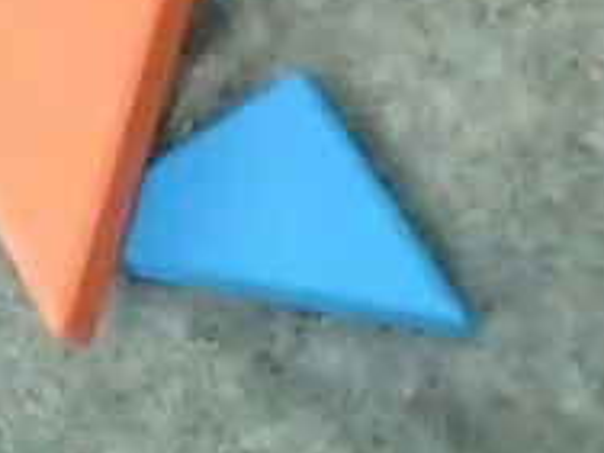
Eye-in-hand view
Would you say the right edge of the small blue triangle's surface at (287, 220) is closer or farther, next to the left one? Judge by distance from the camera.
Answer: Closer
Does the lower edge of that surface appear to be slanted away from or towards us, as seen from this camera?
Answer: Towards us
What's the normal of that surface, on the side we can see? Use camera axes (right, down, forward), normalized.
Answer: [-0.22, -0.31, -0.92]
